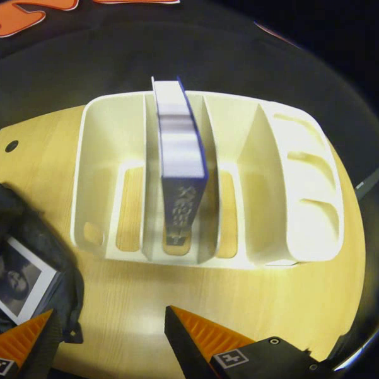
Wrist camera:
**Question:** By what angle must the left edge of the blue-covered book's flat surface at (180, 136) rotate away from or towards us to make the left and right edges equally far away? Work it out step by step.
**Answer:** Normal (right, down, forward): [0.07, -0.49, -0.87]
Result: 0 degrees.

